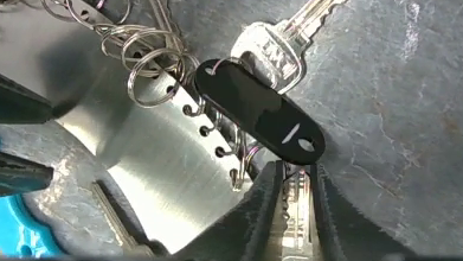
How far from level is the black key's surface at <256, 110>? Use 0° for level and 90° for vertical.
25°.
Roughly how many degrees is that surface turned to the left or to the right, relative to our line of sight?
Left by 6°.
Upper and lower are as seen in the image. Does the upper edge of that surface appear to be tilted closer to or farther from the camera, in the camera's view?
Farther.
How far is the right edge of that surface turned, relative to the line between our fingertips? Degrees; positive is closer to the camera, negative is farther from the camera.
0
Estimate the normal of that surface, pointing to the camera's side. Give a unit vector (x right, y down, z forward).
x=-0.15, y=-0.14, z=-0.98
